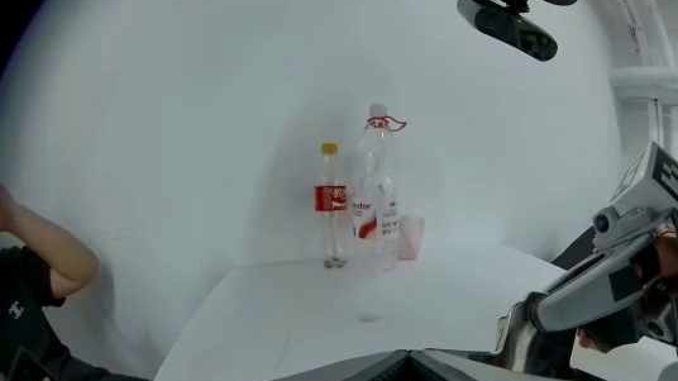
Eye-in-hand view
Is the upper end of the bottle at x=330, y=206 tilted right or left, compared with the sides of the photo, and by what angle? 1° left
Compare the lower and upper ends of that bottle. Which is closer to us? Upper
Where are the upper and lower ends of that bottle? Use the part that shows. x=331, y=143 and x=332, y=267
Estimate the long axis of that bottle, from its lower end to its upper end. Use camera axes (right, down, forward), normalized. (0.02, -1.00, -0.10)
